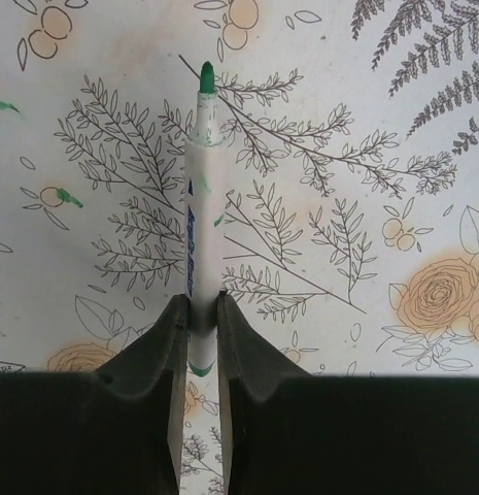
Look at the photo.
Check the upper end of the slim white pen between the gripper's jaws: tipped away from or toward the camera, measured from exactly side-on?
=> toward the camera
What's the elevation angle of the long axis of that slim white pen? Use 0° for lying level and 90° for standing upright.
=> 3°
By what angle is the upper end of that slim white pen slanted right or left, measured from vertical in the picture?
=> right by 1°
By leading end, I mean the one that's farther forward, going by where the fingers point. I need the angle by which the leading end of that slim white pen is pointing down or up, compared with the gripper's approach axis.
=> up by 68°
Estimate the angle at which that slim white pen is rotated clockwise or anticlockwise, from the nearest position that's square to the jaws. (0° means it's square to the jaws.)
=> clockwise by 1°
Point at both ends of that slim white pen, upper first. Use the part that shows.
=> column 206, row 62 and column 202, row 375
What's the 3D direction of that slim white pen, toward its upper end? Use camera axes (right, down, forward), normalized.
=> [0.05, -0.89, -0.46]
